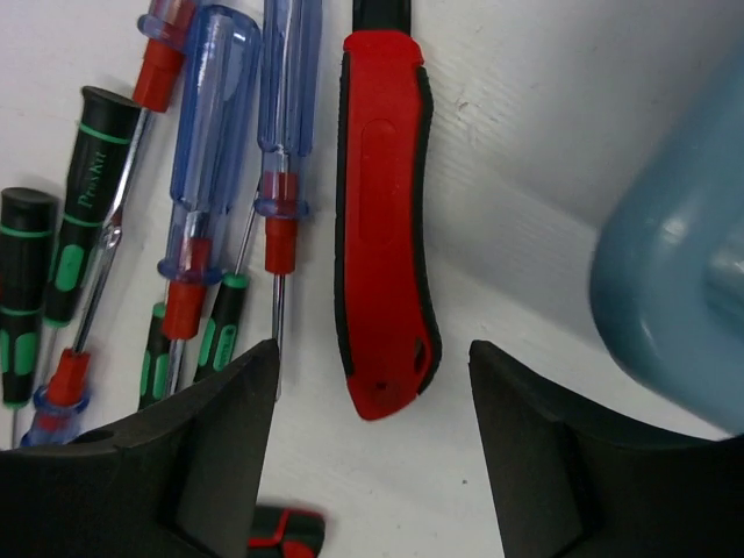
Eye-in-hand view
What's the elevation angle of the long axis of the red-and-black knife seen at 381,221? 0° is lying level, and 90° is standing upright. 4 degrees
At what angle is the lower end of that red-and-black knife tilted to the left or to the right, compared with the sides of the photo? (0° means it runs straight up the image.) 0 degrees
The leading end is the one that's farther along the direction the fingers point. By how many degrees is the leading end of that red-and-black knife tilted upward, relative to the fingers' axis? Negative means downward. 55
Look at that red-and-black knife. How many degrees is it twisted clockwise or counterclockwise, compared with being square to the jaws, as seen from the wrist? 0 degrees
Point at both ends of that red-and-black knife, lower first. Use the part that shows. 382,420 and 380,0
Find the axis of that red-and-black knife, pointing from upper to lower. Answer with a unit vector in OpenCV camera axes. (0.01, 0.98, 0.21)
